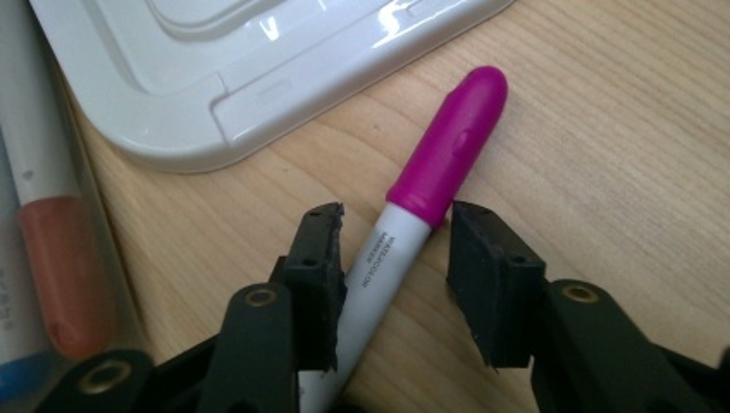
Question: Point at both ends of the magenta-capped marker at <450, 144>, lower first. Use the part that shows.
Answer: <409, 214> and <496, 68>

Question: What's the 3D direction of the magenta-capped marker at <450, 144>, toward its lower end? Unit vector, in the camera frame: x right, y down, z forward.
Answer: [-0.52, 0.86, 0.02]

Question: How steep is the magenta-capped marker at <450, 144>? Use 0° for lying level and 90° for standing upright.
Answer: 4 deg

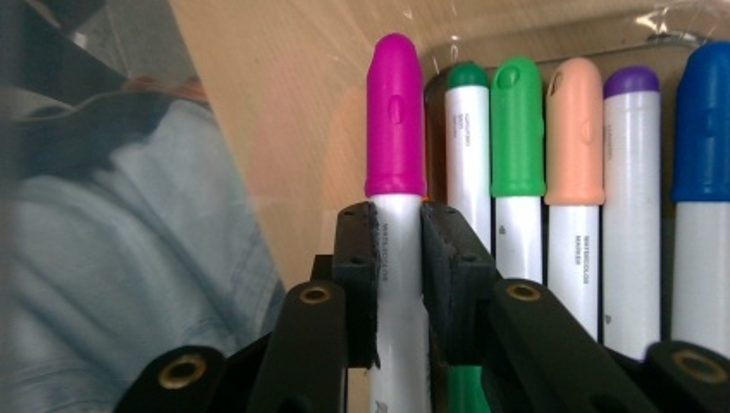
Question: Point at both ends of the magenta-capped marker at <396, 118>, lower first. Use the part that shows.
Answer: <393, 196> and <399, 33>

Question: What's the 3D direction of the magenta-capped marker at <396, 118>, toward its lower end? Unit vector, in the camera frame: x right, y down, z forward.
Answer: [-0.05, 0.99, -0.11]

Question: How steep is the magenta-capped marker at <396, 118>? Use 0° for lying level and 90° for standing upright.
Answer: 6 deg

